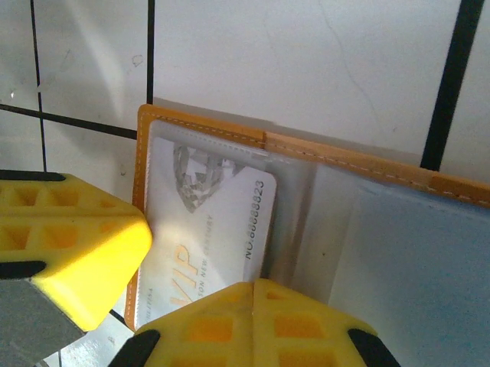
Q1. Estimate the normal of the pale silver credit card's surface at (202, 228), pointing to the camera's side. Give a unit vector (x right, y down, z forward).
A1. (-0.58, 0.13, -0.80)

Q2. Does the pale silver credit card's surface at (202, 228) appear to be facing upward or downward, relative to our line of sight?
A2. Downward.

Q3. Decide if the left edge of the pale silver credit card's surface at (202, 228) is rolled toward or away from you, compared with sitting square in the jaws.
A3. Away from me.

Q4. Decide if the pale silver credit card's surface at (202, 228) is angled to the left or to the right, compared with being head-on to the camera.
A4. To the left.

